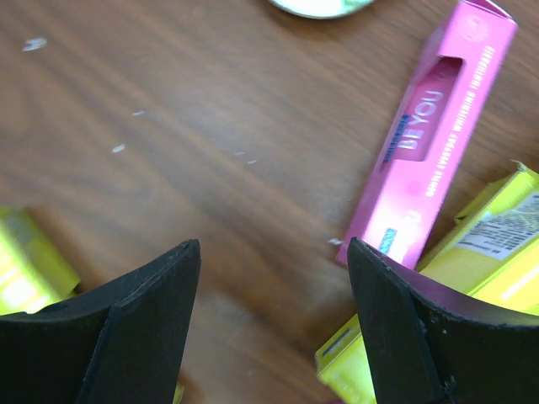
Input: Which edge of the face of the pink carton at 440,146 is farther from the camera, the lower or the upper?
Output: The upper edge.
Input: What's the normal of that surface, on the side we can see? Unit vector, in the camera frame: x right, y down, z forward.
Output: [-0.05, -0.07, -1.00]
